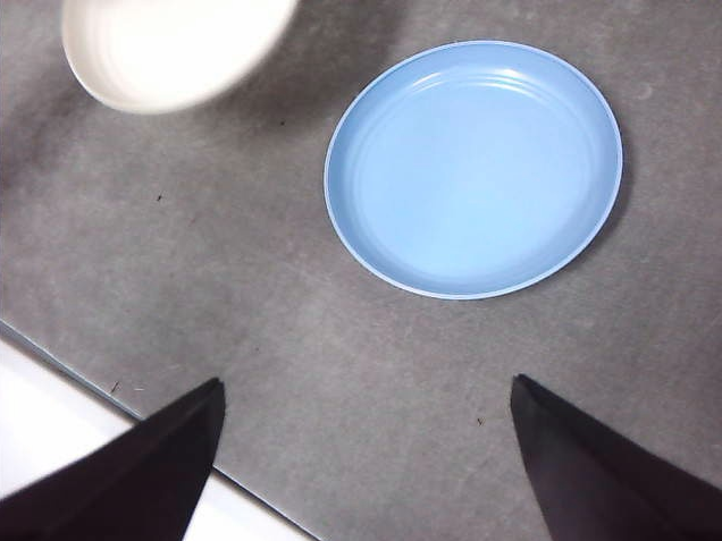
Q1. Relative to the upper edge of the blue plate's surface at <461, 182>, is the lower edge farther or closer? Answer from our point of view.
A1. closer

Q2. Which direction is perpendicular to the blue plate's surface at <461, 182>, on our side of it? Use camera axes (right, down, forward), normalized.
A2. x=-0.24, y=-0.30, z=-0.92

